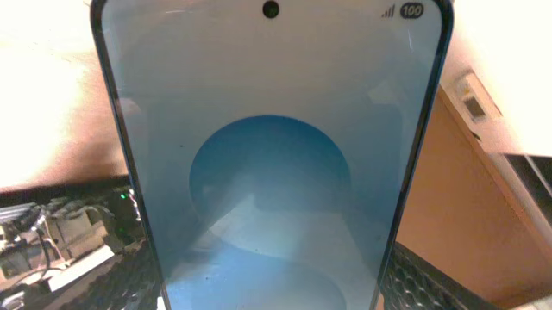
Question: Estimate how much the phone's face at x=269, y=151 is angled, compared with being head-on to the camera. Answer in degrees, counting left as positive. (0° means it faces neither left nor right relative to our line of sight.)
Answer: 4

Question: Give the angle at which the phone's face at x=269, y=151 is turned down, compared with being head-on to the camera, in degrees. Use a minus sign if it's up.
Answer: 24

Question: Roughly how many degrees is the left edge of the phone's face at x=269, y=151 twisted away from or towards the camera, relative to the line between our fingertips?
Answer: Away from the camera by 2°

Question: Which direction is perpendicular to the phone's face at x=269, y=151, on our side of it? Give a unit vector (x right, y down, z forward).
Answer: x=-0.04, y=0.42, z=-0.91

